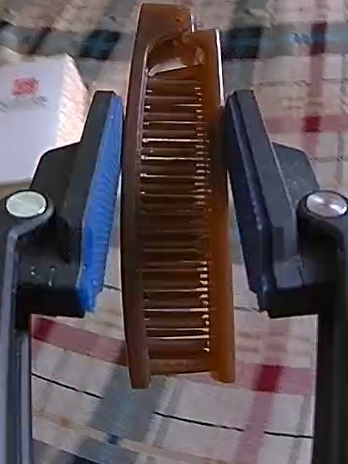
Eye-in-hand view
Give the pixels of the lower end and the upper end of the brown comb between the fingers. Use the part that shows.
[180, 388] and [173, 5]
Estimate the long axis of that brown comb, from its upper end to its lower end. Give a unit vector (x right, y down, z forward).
(0.02, 0.97, -0.22)
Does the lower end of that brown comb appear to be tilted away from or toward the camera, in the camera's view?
toward
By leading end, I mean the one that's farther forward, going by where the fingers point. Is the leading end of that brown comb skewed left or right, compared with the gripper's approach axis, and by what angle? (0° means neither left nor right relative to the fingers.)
left by 1 degree
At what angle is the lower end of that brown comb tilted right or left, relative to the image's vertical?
right by 1 degree
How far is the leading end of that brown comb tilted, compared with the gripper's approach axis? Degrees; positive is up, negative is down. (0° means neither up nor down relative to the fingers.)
33
